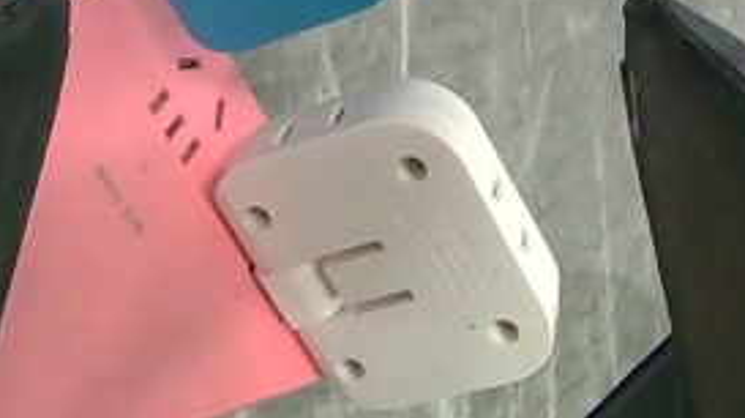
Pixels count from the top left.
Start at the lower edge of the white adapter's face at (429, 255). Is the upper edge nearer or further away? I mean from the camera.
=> nearer
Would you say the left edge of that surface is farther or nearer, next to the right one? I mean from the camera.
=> farther
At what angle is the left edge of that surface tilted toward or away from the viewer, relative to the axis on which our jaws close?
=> 15 deg away
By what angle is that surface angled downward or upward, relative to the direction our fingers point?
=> 27 deg up
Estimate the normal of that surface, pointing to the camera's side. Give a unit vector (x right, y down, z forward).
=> x=-0.27, y=0.62, z=-0.73
